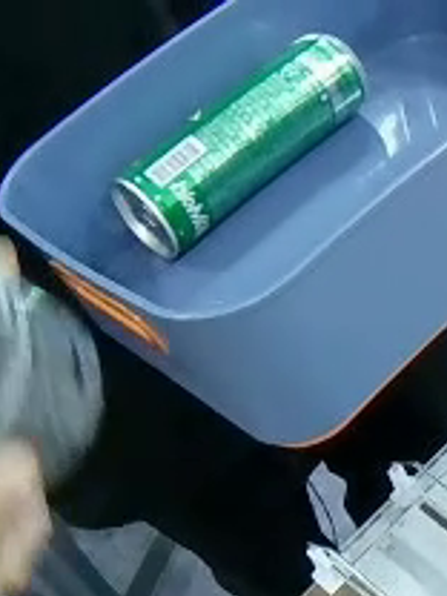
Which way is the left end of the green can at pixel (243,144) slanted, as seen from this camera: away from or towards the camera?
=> towards
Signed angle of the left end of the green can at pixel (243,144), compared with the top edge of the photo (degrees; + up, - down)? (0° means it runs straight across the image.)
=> -38
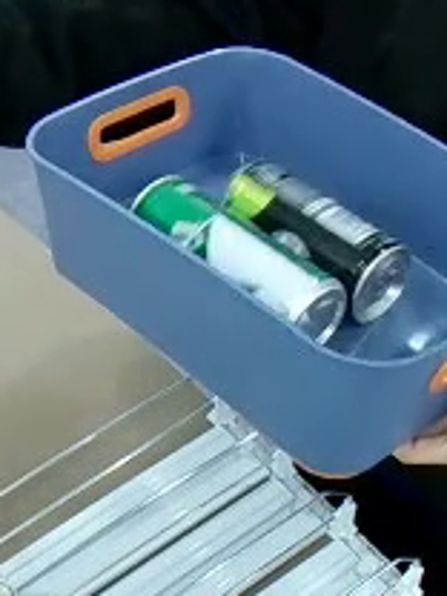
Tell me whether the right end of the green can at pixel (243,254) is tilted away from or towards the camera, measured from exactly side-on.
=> towards
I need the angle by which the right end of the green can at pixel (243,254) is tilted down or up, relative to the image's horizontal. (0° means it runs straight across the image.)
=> 35 deg down
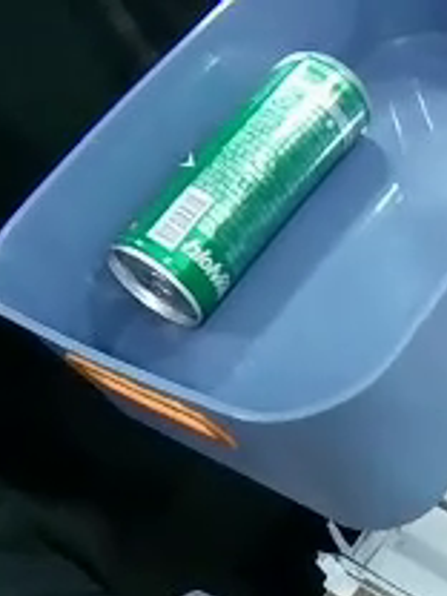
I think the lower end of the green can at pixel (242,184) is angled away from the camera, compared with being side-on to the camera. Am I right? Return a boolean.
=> false
